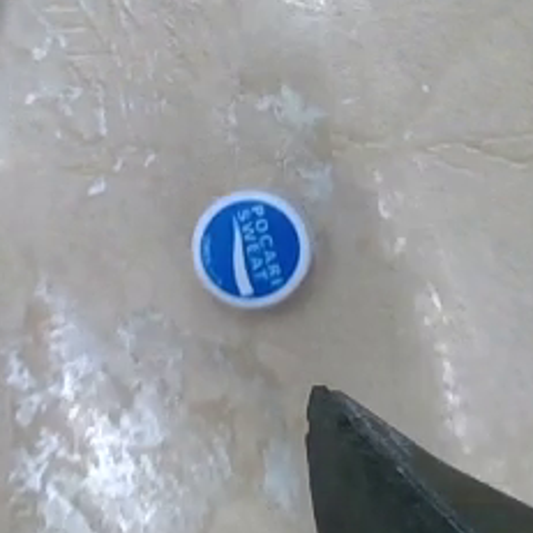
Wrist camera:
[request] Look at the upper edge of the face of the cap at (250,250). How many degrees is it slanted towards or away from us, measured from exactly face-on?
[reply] Towards by 1°.
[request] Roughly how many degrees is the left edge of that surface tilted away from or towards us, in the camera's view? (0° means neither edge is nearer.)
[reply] Away by 4°.
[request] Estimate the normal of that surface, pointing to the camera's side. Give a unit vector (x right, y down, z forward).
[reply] [-0.05, 0.04, -1.00]
